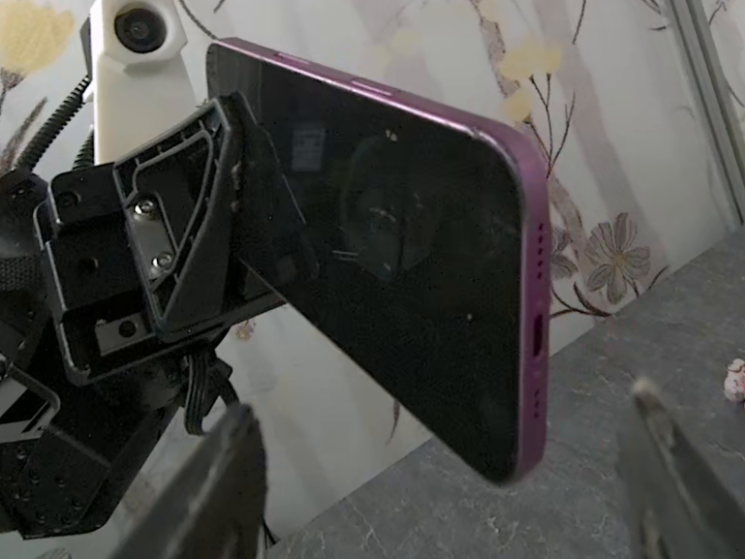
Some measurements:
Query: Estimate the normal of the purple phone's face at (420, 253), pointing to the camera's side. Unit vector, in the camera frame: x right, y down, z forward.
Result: (-0.81, 0.30, -0.50)
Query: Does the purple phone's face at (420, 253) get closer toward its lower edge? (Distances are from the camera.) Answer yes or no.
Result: no
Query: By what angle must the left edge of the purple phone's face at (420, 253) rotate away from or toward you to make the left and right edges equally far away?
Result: turn it toward me by 54 degrees
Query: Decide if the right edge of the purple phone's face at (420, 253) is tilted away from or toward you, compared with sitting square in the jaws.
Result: toward
